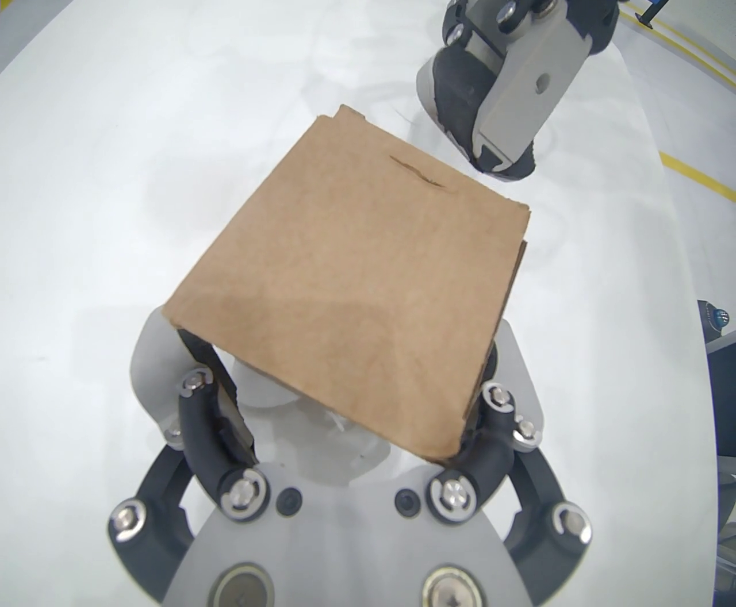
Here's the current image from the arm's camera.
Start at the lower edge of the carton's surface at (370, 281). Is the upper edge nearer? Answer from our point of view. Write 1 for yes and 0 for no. 0
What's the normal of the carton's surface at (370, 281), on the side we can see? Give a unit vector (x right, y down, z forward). x=0.19, y=-0.33, z=-0.92
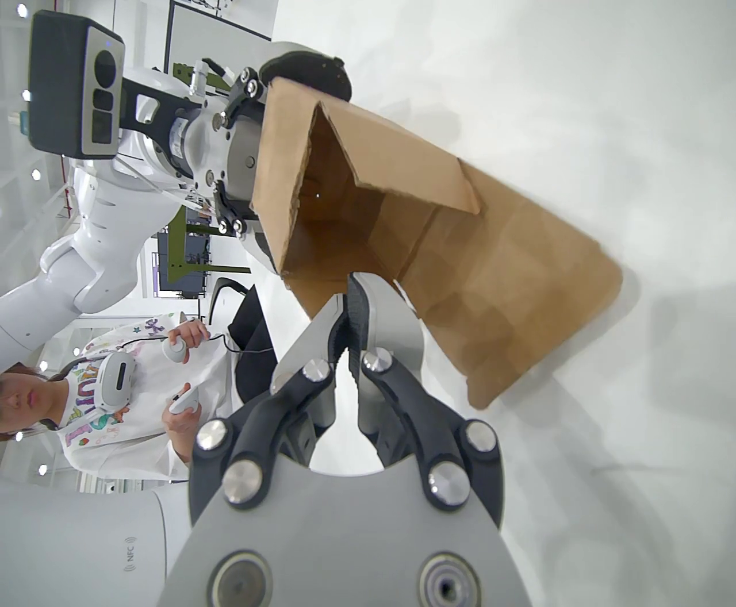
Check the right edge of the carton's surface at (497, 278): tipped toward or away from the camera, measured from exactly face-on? Toward.
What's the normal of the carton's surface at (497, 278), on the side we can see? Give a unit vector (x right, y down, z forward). x=-0.81, y=0.03, z=-0.58
